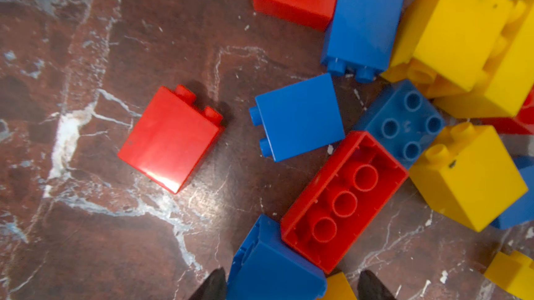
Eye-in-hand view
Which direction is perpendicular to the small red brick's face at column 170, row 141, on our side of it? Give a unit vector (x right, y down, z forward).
[-0.02, 0.11, -0.99]
